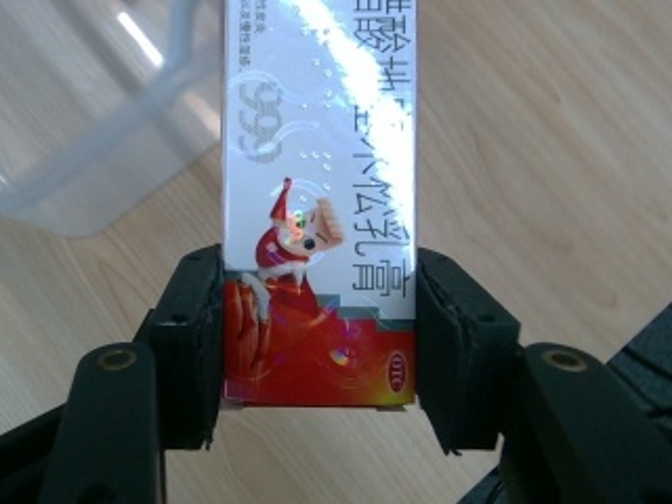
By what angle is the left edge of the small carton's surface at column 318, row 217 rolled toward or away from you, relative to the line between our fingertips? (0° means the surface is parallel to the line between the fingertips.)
2 degrees away from me
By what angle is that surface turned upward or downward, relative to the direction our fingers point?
20 degrees upward
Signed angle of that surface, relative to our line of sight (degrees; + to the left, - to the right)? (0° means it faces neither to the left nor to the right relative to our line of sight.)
-3
